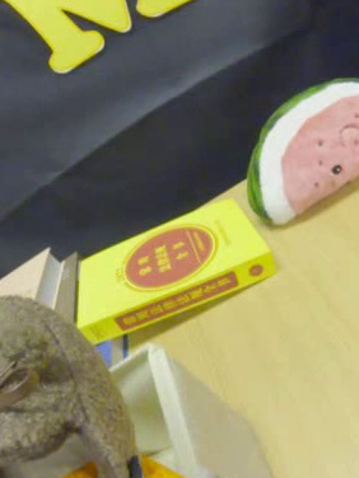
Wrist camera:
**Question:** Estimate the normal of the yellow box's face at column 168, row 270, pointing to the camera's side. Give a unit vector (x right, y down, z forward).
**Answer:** (-0.34, -0.75, -0.56)

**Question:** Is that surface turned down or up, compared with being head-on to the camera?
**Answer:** Up

